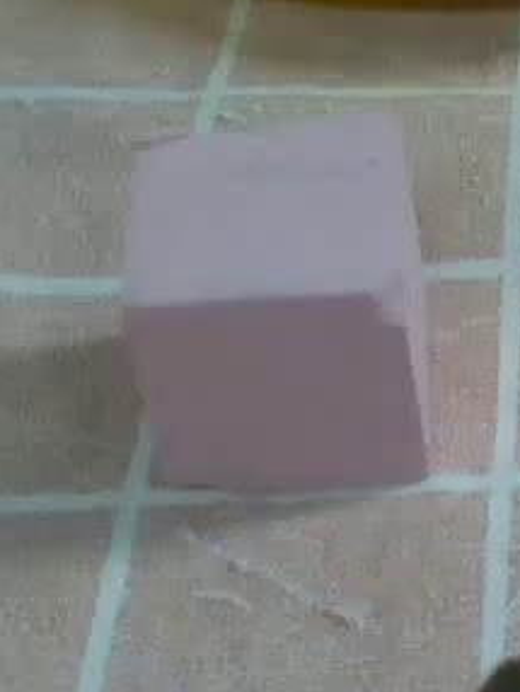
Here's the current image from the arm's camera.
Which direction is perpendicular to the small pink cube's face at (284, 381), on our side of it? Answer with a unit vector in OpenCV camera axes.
x=-0.09, y=0.69, z=-0.72

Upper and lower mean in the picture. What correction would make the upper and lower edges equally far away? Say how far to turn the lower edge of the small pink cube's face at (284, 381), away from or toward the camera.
Turn it 45 degrees toward the camera

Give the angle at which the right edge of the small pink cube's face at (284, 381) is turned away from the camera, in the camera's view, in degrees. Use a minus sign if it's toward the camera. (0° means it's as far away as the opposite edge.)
-6

